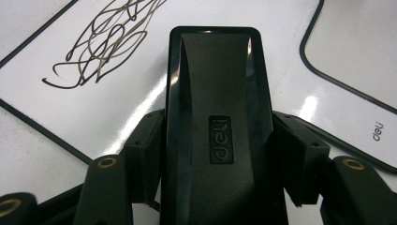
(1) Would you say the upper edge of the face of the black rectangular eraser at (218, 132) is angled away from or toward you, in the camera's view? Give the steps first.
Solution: Normal (right, down, forward): x=0.05, y=-0.36, z=-0.93
Result: away
